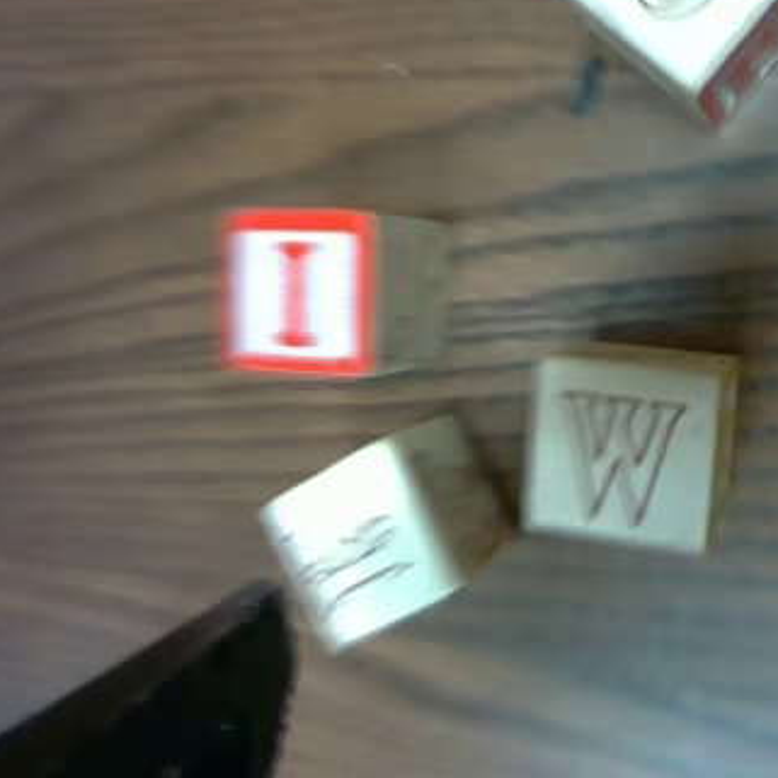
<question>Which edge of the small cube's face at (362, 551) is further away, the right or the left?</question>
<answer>left</answer>
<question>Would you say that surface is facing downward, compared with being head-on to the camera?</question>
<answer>yes</answer>
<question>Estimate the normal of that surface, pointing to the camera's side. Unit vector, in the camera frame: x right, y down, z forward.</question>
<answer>x=-0.52, y=0.12, z=-0.84</answer>
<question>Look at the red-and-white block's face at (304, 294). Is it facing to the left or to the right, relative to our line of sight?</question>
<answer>left</answer>
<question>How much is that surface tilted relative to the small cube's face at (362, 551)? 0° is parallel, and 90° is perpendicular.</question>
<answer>2 degrees</answer>
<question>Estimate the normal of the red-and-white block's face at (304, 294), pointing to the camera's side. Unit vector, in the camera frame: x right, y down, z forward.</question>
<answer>x=-0.49, y=0.12, z=-0.86</answer>
